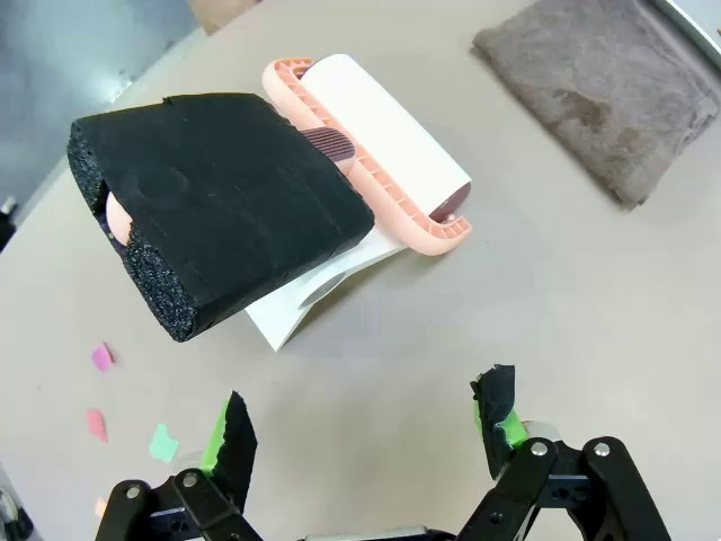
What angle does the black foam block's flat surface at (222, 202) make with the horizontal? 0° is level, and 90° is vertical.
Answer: 46°
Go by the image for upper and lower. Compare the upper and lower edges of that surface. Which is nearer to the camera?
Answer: lower
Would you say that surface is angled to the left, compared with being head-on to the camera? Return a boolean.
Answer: false
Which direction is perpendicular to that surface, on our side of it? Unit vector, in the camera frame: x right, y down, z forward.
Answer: [0.53, -0.50, -0.69]
